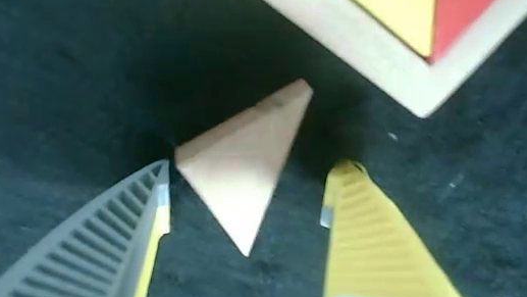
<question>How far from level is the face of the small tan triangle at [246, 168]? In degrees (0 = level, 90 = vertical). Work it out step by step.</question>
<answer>Normal (right, down, forward): x=0.25, y=0.54, z=-0.80
Up: x=0.22, y=0.53, z=-0.82
Result: 2°</answer>
